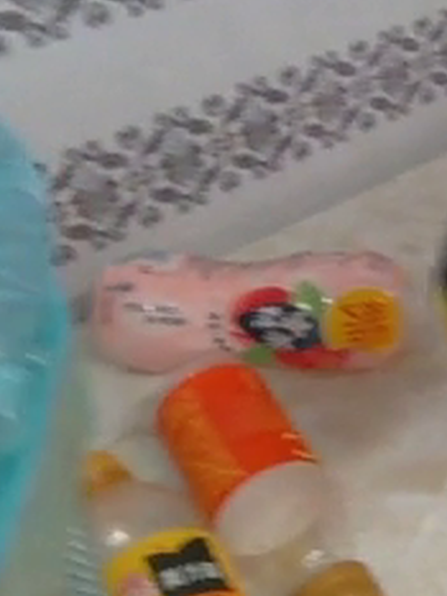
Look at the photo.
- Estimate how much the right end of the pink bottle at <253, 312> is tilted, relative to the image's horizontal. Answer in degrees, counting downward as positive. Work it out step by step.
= Ends: right <405, 309>; left <90, 314>
Result: -1
